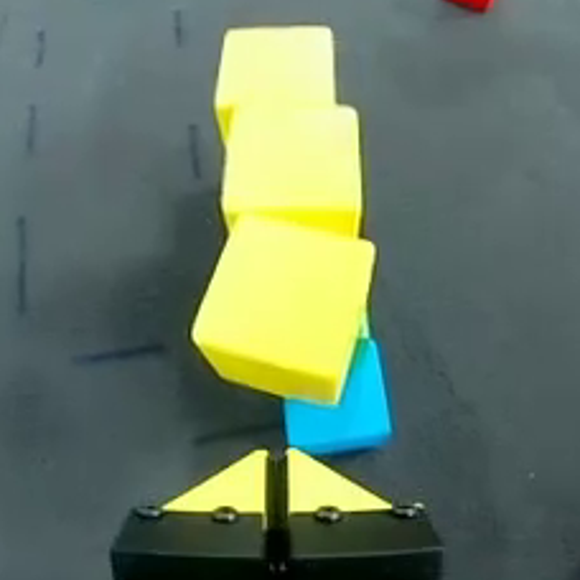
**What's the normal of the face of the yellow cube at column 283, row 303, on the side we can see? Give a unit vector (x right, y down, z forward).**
[0.00, -0.34, -0.94]

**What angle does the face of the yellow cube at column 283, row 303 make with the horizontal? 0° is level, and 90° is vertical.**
3°

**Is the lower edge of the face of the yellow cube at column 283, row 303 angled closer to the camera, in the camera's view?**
Yes

